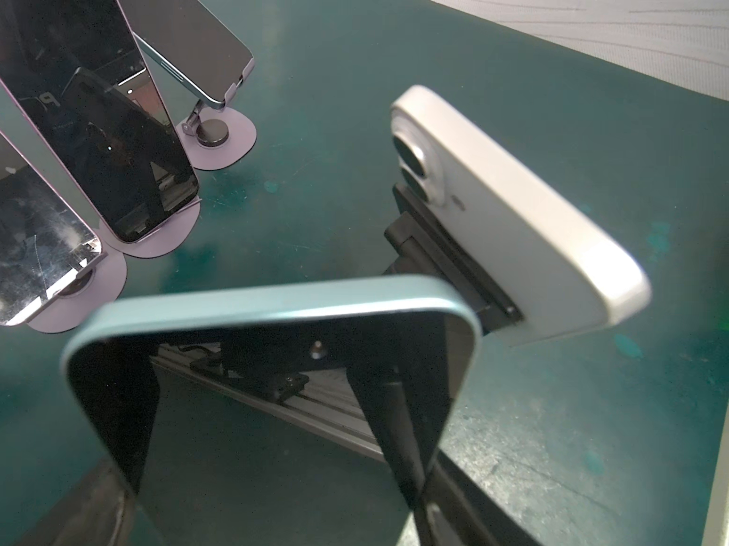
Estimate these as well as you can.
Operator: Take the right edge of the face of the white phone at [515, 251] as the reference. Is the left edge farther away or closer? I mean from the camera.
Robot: Farther away
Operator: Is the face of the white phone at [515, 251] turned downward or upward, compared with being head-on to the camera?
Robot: Downward
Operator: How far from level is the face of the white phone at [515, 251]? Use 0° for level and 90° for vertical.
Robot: 62°
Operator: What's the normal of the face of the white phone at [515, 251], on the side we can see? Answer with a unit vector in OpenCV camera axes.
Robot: x=-0.79, y=0.61, z=0.00
